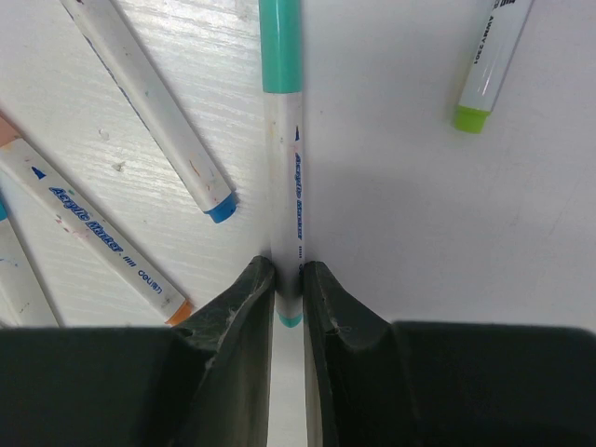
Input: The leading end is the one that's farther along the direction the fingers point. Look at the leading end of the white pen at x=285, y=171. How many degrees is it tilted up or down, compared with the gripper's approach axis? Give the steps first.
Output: Ends: upper x=280, y=0; lower x=290, y=326
Axis, lower to upper (right, down, forward): [-0.01, -0.91, -0.41]
Fingers: [0.00, -0.77, 0.64]
Result: Up by 64 degrees.
